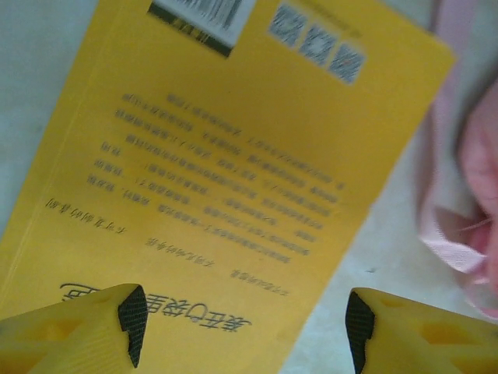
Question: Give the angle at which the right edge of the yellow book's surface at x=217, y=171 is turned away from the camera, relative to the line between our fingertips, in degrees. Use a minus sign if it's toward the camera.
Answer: 13

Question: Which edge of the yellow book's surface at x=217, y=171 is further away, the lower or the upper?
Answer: The lower edge

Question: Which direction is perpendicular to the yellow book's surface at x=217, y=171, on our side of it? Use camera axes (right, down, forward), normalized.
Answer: x=0.23, y=0.21, z=-0.95

